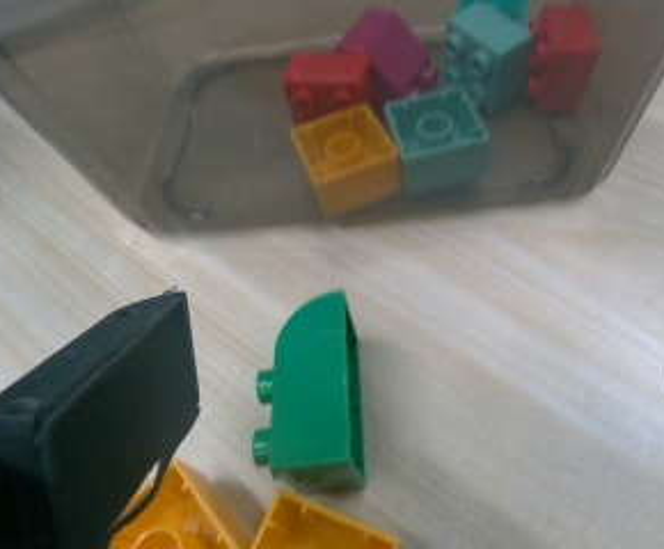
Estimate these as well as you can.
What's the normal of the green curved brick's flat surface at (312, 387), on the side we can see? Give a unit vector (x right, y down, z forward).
(-0.18, -0.56, -0.81)

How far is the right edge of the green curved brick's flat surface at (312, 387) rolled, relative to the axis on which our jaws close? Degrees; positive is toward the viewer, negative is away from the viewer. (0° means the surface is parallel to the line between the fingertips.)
6

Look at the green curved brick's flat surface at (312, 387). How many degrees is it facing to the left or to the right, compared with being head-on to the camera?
Left by 14 deg

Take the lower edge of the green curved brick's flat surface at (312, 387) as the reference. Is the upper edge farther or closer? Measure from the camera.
Farther

